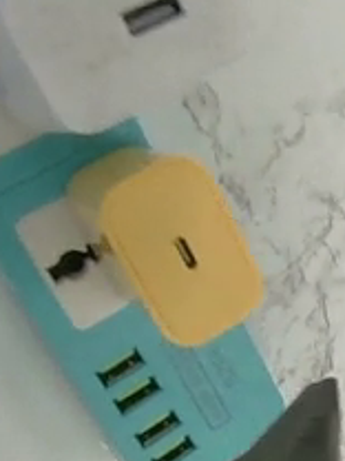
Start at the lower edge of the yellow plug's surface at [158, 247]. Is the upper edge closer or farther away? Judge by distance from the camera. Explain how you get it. Normal (right, down, forward): x=0.30, y=0.12, z=-0.95
Result: closer
